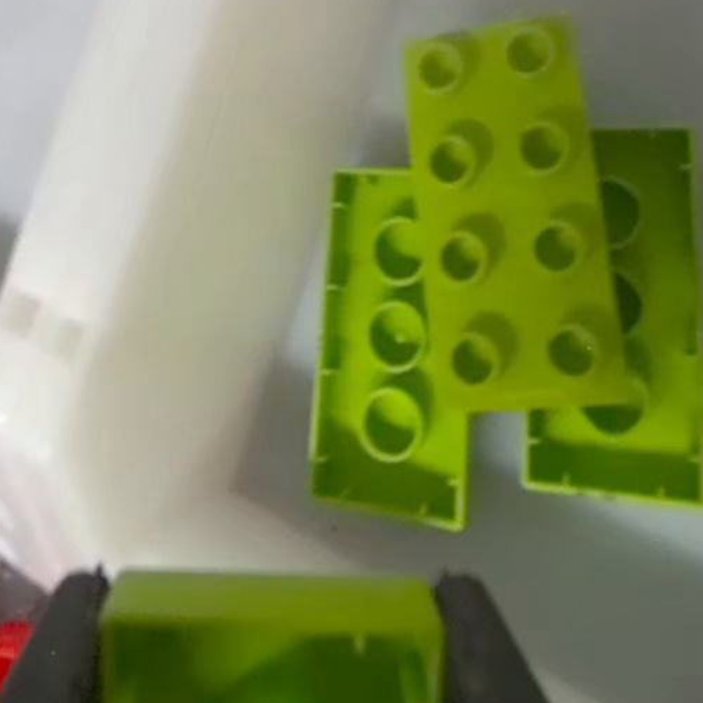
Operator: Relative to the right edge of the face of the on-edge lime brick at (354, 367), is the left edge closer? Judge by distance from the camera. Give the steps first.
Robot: Normal (right, down, forward): [-0.27, -0.02, -0.96]
Result: no
